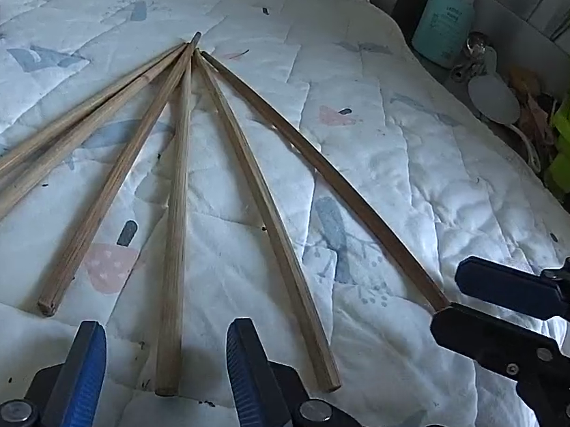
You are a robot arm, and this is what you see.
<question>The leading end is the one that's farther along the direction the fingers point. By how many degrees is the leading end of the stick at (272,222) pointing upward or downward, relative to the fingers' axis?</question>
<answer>upward by 34°</answer>
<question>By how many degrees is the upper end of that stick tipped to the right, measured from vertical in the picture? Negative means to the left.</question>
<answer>-22</answer>
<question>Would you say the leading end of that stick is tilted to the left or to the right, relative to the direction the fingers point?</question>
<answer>to the left</answer>
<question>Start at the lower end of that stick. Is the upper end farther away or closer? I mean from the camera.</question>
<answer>farther away</answer>
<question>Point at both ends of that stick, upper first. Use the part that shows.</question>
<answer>(200,57) and (332,390)</answer>
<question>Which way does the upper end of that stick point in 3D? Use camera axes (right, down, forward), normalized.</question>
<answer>x=-0.32, y=-0.74, z=0.59</answer>
